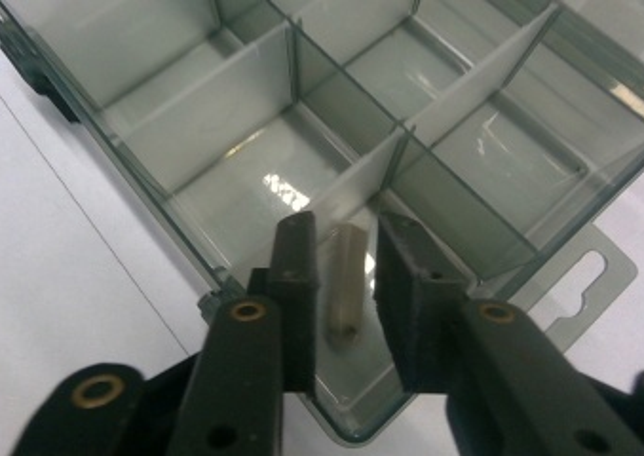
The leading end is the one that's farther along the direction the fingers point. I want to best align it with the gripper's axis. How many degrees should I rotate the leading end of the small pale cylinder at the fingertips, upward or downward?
turn it downward by 50 degrees
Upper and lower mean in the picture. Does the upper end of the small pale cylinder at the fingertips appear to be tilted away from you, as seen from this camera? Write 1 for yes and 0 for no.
1
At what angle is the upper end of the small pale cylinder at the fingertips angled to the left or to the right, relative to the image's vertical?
to the right by 3 degrees
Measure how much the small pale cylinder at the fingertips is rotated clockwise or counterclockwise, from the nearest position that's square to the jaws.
clockwise by 6 degrees
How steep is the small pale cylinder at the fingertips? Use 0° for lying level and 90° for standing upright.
5 degrees
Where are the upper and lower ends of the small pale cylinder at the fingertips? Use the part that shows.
(348, 223) and (342, 349)
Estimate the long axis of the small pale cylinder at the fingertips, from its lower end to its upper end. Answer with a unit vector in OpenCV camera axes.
[0.07, -0.93, 0.37]
